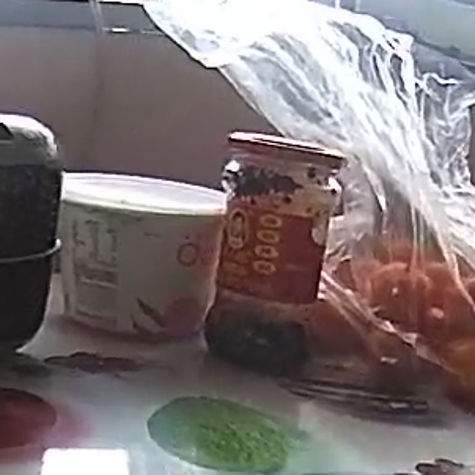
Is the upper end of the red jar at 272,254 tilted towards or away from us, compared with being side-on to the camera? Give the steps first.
Ends: upper 289,137; lower 253,371
Axis, lower to upper (right, down, forward): x=0.15, y=-0.97, z=-0.18
Result: Towards us
